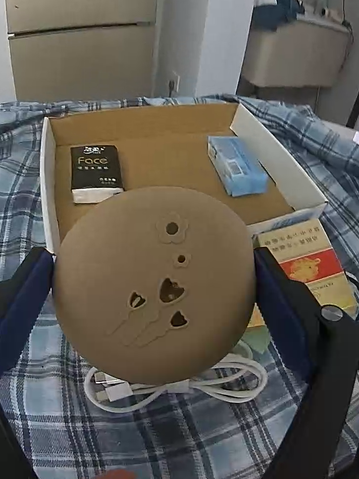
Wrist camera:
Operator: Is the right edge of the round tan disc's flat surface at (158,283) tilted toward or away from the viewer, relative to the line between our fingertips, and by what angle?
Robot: 4° toward
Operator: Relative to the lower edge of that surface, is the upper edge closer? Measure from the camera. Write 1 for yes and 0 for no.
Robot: 0
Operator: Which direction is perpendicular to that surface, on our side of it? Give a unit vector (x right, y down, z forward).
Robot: [0.04, -0.38, -0.93]
